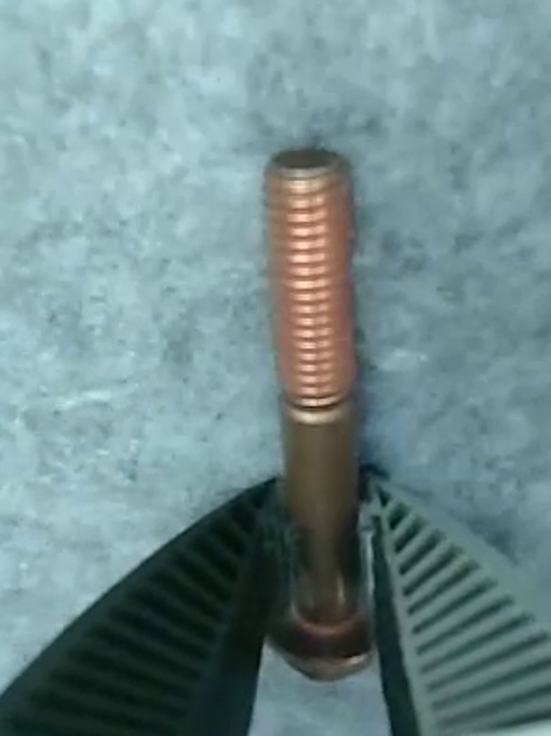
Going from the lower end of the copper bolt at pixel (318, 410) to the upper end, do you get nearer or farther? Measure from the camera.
Nearer
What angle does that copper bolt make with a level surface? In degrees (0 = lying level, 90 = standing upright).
2 degrees
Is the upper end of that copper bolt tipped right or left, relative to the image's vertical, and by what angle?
Left by 3 degrees
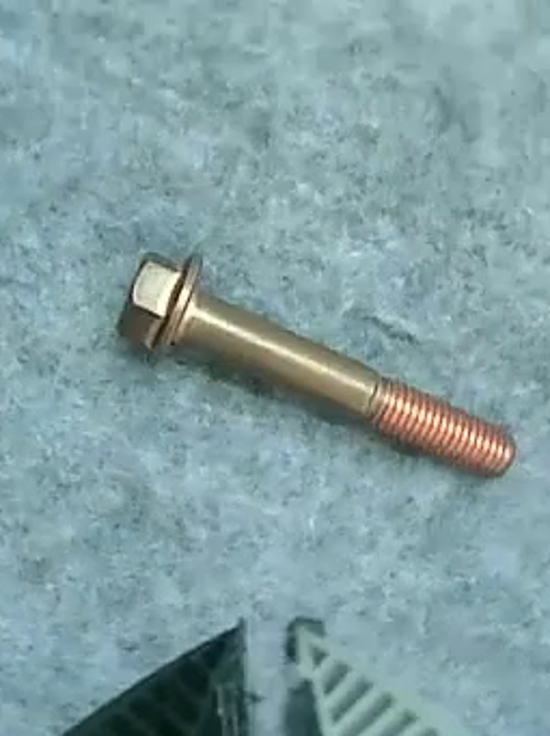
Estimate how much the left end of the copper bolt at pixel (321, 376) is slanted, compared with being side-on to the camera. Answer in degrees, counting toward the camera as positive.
14
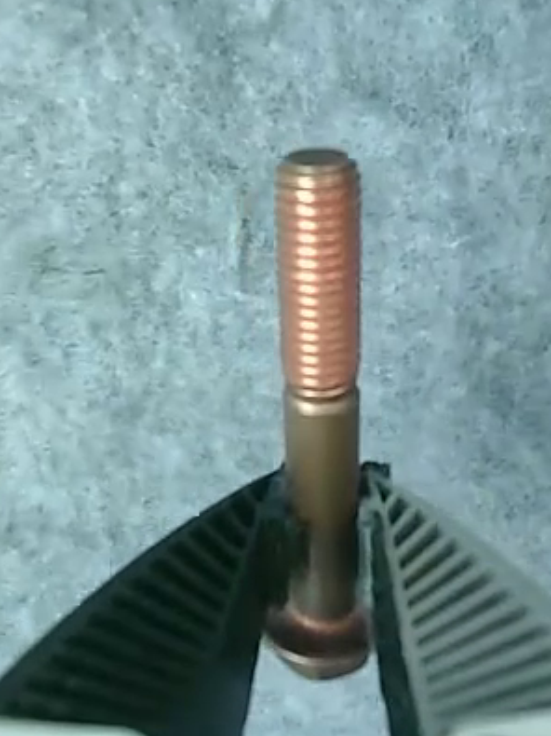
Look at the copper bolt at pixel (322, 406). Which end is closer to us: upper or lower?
Upper
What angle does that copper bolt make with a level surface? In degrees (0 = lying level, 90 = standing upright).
5 degrees
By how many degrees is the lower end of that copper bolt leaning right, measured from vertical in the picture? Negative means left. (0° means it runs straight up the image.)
1
